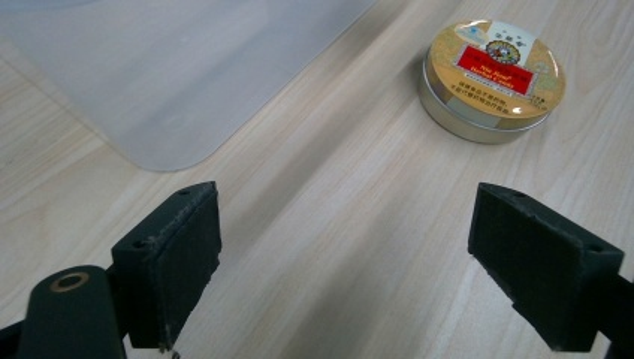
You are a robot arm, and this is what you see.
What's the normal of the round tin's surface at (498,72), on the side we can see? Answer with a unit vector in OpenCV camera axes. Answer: [0.05, -0.45, -0.89]
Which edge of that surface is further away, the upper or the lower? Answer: Upper
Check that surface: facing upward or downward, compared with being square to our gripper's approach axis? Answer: Up
